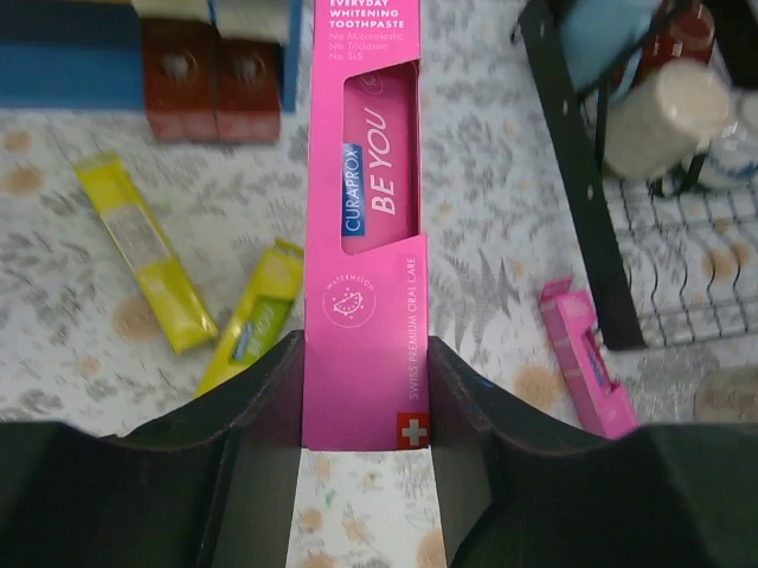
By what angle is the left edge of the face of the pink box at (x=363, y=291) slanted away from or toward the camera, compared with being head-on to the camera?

Toward by 1 degree.

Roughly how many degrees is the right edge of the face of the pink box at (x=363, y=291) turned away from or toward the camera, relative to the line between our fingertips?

Away by 2 degrees.

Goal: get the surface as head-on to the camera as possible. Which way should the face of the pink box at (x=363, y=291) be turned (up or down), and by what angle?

Turn it down by 10 degrees.

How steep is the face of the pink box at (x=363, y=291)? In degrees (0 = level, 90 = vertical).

10 degrees.

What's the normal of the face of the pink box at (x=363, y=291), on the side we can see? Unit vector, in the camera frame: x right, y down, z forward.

x=0.04, y=-0.19, z=-0.98

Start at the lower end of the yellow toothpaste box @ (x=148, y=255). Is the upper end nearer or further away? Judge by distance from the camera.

Further away.

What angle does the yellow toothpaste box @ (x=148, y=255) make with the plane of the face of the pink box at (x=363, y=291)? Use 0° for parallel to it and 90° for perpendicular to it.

3 degrees.

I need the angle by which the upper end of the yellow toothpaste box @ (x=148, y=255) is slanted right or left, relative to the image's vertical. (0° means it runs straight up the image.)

Left by 30 degrees.

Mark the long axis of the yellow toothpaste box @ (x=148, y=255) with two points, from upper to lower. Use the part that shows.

(x=91, y=156) and (x=200, y=344)

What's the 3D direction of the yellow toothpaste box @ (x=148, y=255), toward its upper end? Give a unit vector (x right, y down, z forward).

x=-0.54, y=-0.84, z=0.09

